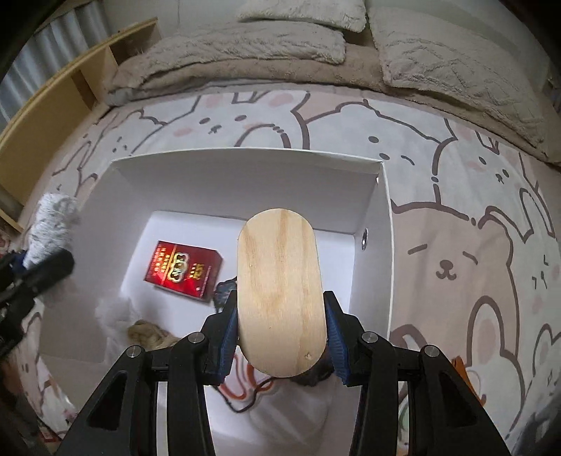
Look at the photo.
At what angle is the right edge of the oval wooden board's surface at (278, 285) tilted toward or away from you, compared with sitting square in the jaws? Toward by 4 degrees.
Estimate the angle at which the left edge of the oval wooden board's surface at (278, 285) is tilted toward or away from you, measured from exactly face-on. Away by 5 degrees.
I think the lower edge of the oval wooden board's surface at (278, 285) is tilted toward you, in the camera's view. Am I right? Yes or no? Yes.
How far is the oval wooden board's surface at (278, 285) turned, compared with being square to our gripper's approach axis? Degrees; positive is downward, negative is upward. -41
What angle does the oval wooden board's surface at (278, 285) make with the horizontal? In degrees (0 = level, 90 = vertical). 2 degrees.
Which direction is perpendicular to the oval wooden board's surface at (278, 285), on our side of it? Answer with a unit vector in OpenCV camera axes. (-0.07, -0.50, -0.86)
